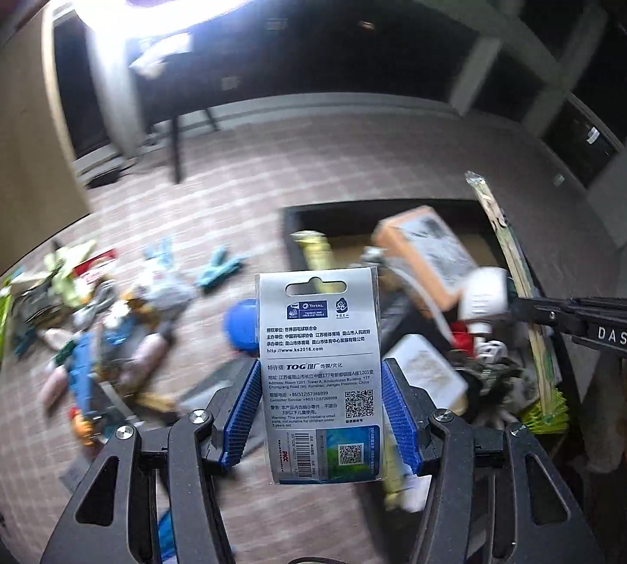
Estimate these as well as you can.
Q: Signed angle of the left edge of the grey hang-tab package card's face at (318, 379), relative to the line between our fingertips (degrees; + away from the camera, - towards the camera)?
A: -1
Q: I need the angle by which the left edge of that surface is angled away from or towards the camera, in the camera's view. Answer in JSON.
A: {"direction": "towards", "degrees": 1}
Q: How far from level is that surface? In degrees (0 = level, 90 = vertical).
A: 14 degrees.
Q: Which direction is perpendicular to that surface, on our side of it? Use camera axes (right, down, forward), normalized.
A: [0.01, -0.27, -0.96]
